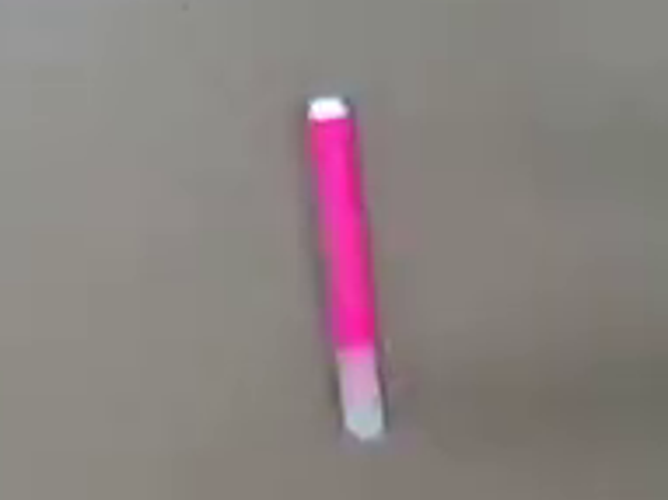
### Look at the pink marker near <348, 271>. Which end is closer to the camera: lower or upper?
upper

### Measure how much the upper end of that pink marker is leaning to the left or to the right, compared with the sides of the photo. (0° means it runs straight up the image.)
6° left

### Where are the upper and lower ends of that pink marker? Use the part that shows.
<328, 98> and <367, 442>

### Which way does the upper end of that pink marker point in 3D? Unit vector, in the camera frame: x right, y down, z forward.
[-0.11, -0.98, -0.18]

